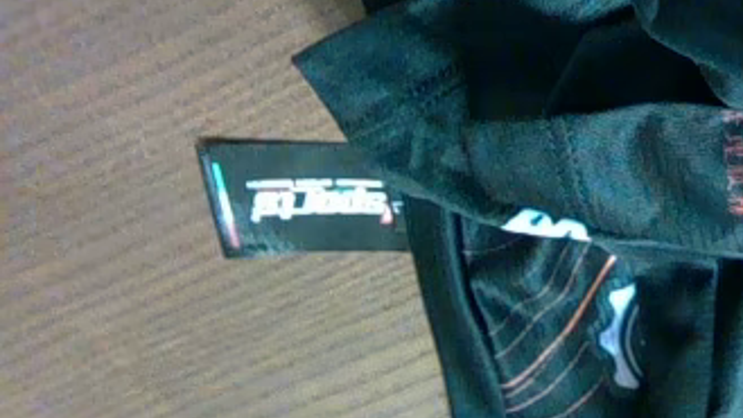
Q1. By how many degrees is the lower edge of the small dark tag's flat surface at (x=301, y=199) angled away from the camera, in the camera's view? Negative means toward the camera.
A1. 26

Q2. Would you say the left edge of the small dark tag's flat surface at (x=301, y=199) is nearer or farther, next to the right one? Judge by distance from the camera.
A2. Farther

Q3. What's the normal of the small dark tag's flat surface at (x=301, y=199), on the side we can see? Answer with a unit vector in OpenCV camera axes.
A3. (-0.28, 0.42, -0.86)

